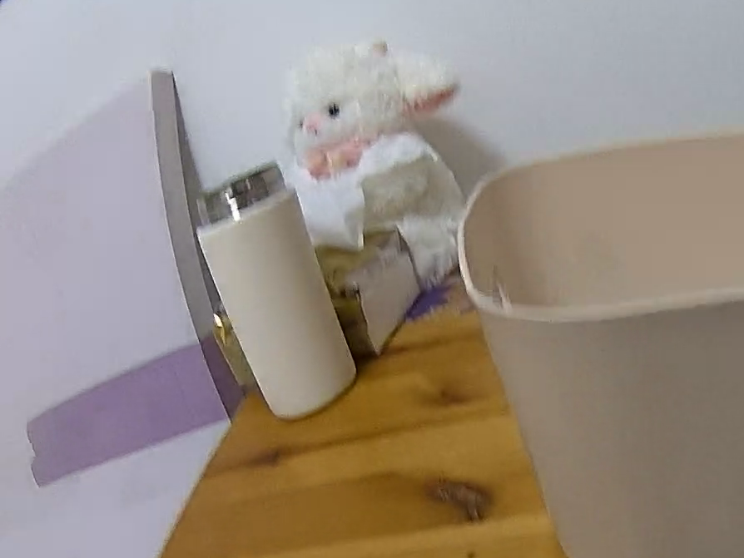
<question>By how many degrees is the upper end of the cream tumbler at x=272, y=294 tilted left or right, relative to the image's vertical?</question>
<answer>19° left</answer>
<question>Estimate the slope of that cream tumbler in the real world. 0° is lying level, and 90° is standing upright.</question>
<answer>88°</answer>
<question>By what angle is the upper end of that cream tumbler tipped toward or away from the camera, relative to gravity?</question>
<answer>1° toward the camera</answer>
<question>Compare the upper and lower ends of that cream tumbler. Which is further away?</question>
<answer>The lower end</answer>
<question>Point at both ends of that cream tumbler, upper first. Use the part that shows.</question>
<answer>x=237, y=177 and x=316, y=410</answer>
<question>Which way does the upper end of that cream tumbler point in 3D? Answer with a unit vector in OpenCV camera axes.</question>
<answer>[-0.28, -0.91, -0.31]</answer>
